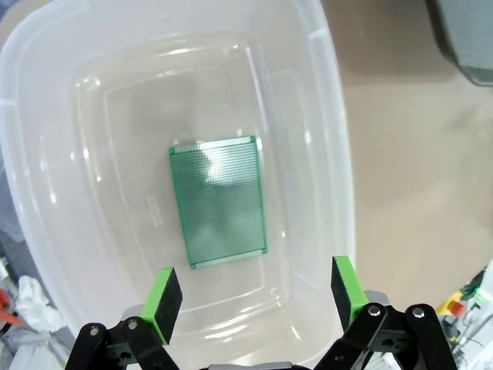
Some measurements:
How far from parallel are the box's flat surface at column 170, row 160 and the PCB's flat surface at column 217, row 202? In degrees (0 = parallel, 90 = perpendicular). 0°.
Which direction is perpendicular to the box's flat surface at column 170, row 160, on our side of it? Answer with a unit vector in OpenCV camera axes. x=0.24, y=0.18, z=-0.95
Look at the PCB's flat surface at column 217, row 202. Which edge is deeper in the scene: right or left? Right.
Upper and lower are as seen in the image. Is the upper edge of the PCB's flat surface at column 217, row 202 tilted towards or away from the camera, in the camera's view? Towards.
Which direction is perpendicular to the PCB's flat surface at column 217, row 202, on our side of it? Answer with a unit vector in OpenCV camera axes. x=0.25, y=0.18, z=-0.95
